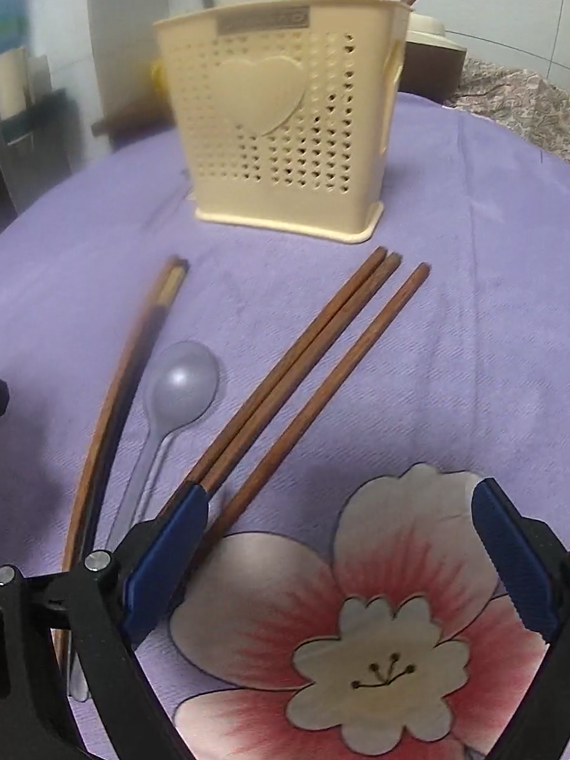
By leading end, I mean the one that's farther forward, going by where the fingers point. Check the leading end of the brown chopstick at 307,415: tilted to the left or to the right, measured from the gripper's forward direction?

Right.

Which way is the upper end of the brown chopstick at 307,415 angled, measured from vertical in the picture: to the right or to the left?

Right.

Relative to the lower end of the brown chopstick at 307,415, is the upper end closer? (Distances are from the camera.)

No.

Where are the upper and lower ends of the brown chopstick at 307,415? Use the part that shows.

427,263 and 190,566

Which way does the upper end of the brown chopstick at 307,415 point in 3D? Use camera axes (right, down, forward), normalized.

[0.60, -0.70, 0.39]

